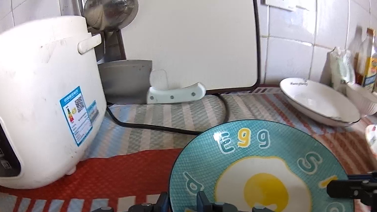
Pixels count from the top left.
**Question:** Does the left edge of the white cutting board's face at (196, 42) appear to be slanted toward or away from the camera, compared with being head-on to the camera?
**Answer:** toward

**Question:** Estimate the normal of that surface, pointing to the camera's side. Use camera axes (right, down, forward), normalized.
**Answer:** x=0.11, y=0.36, z=-0.93

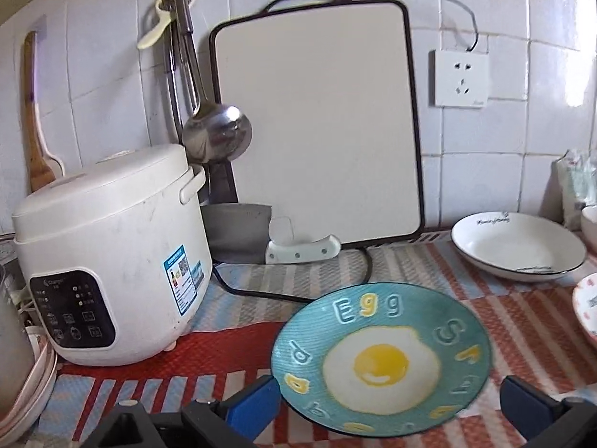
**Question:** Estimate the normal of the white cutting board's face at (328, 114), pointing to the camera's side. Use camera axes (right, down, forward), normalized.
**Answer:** x=-0.06, y=0.28, z=-0.96

